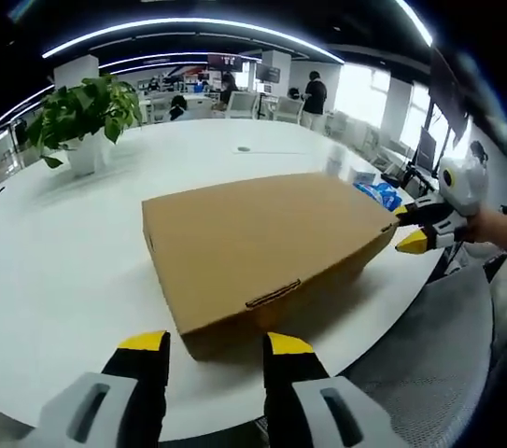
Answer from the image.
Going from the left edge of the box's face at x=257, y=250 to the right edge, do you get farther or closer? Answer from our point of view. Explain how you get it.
Normal (right, down, forward): (0.12, -0.80, -0.59)
Result: farther
